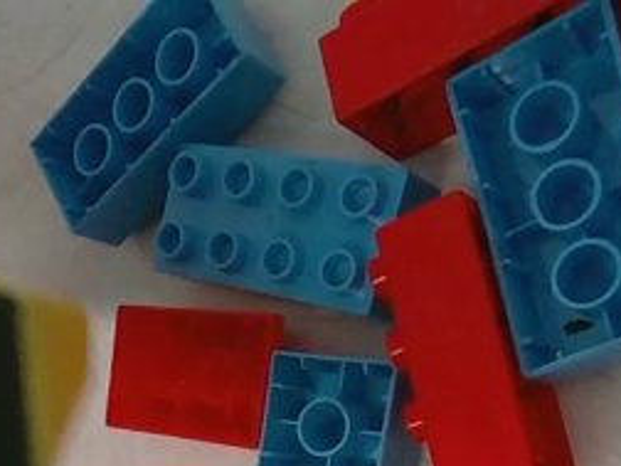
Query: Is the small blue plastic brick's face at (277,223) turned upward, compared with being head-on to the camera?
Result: Yes
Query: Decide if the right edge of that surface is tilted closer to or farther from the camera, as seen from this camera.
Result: Closer
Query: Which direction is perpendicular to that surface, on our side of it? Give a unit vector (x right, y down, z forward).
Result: [-0.49, -0.22, -0.85]
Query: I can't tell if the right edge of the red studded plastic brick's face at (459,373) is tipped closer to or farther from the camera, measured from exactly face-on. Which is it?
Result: Closer
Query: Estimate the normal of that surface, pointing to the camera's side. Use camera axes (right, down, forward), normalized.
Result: [-0.50, -0.20, -0.84]
